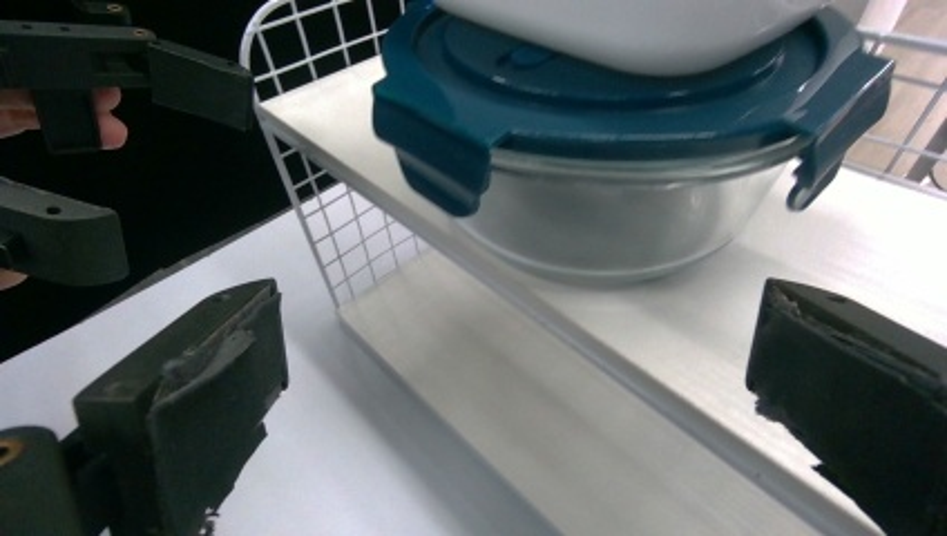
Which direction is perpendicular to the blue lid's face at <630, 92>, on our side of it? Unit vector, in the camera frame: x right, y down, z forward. (-0.08, -0.65, -0.76)
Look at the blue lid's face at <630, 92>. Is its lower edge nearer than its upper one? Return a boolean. True
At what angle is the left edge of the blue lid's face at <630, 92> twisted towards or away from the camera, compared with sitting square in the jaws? Away by 5°.
